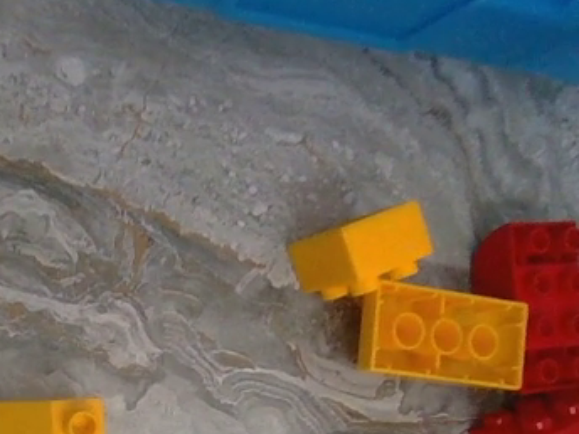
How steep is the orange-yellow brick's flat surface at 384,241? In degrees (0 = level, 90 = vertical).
1°.
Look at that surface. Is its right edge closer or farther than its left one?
Farther.
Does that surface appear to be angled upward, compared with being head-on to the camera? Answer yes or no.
Yes.
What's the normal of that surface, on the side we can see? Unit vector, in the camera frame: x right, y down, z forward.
(0.53, -0.19, -0.83)
